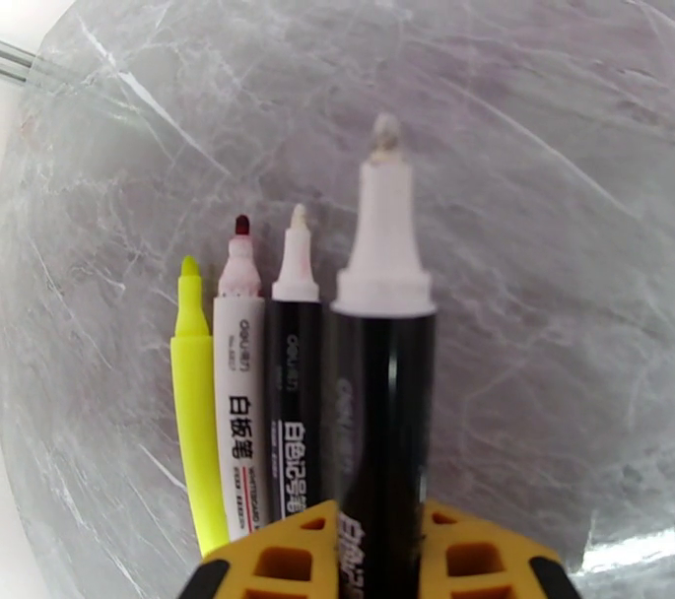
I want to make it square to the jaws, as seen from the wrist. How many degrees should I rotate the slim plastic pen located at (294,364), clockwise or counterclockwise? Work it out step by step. Ends: upper (299,205); lower (299,521)
Axis, lower to upper (right, down, forward): [0.01, -0.99, 0.12]
Fingers: [0.09, -0.44, 0.90]
Result: 0°
